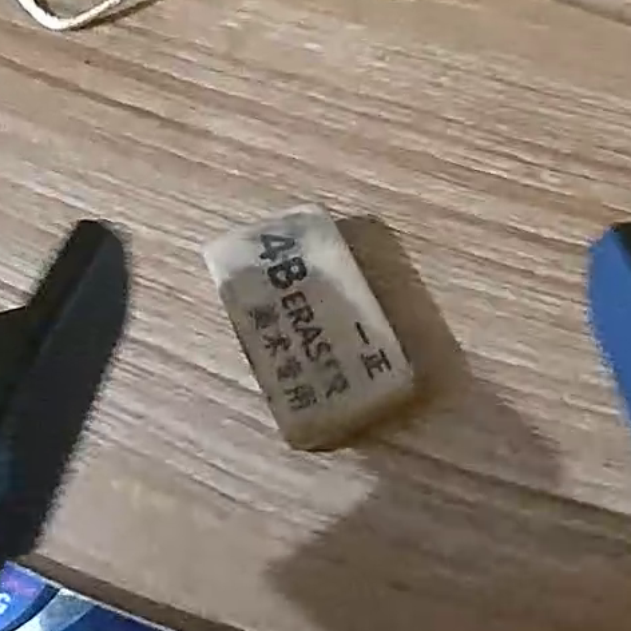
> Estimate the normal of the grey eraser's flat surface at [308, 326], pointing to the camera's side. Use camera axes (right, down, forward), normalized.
(-0.09, -0.33, -0.94)
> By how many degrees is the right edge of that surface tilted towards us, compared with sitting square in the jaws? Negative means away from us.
3
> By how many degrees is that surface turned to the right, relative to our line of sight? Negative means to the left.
-6
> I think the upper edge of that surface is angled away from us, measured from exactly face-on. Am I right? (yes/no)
Yes
